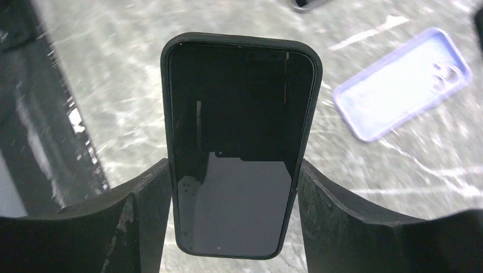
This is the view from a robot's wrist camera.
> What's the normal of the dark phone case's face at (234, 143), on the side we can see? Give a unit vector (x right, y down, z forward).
[-0.02, 0.46, -0.89]
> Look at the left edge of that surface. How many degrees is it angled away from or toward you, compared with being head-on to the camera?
Away by 3 degrees.
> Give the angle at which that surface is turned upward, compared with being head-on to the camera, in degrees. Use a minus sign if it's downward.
-29
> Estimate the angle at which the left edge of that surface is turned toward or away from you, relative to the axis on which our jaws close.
0 degrees.
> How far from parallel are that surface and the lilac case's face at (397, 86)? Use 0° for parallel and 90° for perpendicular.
25 degrees.
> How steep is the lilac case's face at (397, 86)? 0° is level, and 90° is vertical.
0 degrees.
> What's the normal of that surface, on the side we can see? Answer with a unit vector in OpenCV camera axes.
[-0.07, 0.04, -1.00]
